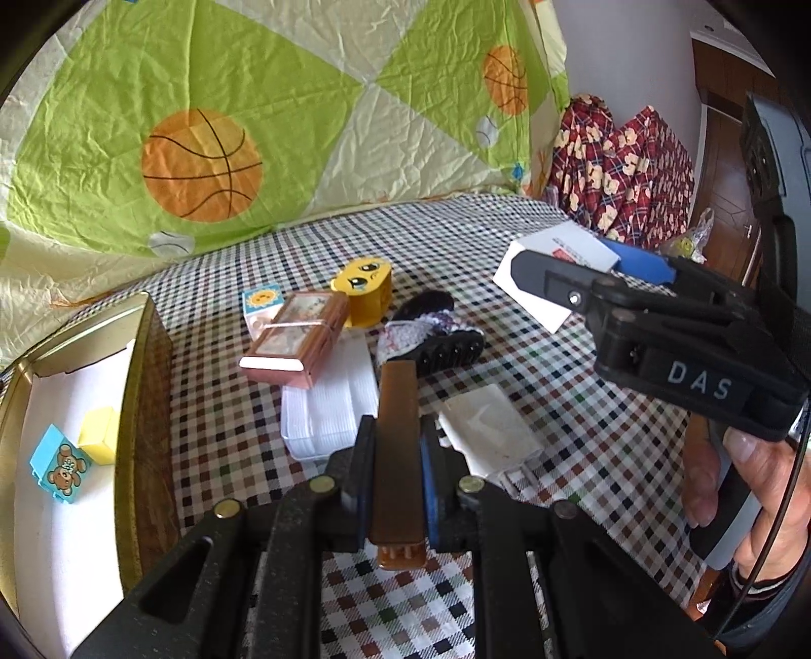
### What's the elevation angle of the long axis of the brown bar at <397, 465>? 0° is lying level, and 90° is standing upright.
7°

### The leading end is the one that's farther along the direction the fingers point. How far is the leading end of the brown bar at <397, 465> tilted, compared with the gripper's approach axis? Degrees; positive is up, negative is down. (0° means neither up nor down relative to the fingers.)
19

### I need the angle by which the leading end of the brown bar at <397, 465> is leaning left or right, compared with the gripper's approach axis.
1° right

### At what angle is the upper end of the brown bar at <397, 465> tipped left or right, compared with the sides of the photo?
1° right

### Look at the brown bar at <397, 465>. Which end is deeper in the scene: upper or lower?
the upper end

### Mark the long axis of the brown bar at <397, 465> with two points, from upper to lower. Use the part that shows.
<398, 360> and <396, 569>

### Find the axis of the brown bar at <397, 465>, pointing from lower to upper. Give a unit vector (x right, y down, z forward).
x=-0.01, y=-0.52, z=0.86

